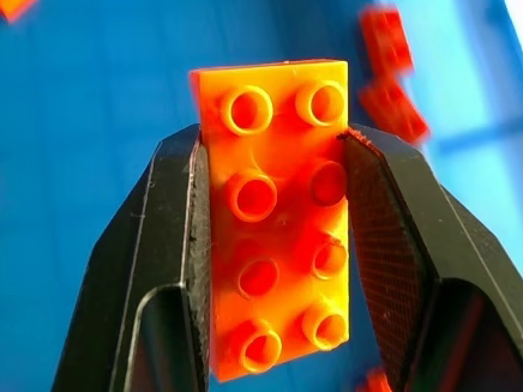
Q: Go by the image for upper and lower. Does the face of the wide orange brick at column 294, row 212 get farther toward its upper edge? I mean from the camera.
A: No
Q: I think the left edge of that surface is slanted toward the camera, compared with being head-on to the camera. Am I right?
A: Yes
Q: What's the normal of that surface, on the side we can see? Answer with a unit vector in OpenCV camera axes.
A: x=0.20, y=0.26, z=-0.94
